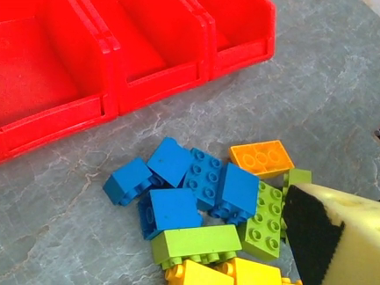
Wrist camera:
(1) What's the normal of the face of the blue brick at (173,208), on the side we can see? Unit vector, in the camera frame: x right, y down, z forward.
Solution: (0.42, -0.45, -0.79)
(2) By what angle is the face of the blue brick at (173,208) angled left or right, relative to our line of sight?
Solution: 24° right
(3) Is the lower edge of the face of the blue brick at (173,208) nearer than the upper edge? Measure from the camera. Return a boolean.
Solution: true
